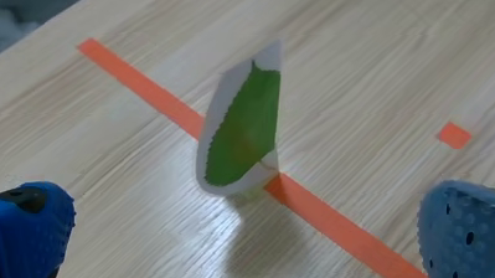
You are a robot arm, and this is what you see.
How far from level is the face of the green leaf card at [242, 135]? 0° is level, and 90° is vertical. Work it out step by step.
Normal (right, down, forward): [0.60, 0.63, -0.49]
Up: [-0.11, -0.63, -0.77]
Result: 84 deg
